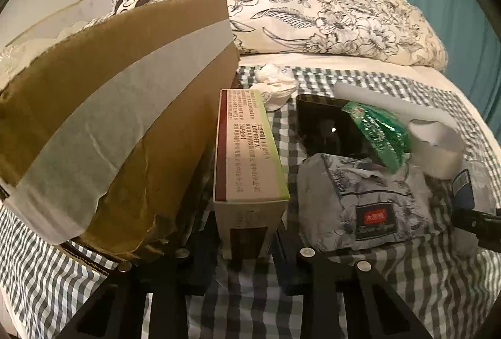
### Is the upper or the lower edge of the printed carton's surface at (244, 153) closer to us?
lower

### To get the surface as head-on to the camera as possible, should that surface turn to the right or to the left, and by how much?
0 deg

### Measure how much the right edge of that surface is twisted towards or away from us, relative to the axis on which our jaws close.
1 deg towards

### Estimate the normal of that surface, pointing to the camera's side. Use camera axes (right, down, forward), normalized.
(0.02, -0.66, -0.75)

